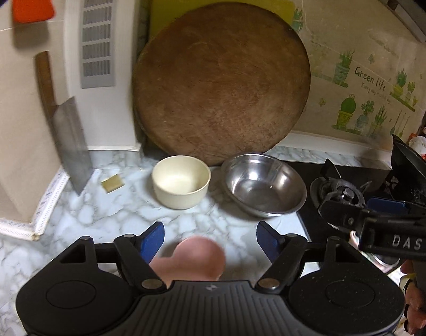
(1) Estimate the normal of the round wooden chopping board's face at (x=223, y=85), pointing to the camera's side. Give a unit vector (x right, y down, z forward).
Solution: x=0.20, y=0.67, z=-0.72
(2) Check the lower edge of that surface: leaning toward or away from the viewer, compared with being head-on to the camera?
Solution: Away.
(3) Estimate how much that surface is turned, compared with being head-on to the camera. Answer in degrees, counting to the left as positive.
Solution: -15
